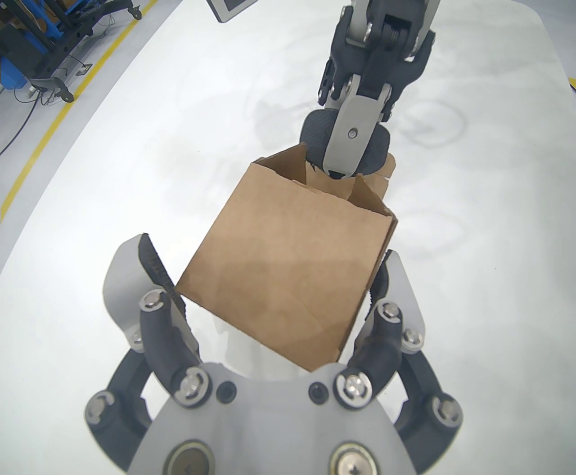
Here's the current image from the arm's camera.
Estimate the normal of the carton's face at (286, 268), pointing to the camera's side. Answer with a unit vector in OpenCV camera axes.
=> (-0.04, -0.37, -0.93)
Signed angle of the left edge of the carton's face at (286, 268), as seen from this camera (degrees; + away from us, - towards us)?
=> 3
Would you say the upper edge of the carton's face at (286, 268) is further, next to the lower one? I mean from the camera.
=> yes
